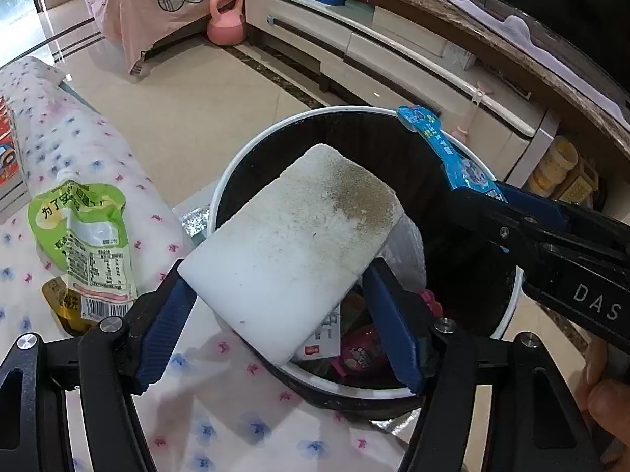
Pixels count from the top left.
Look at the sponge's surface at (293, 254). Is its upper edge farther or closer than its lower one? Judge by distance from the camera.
Farther

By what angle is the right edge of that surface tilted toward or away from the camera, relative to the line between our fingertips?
0°

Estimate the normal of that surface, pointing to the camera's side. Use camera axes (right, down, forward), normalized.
[0.13, -0.41, -0.90]

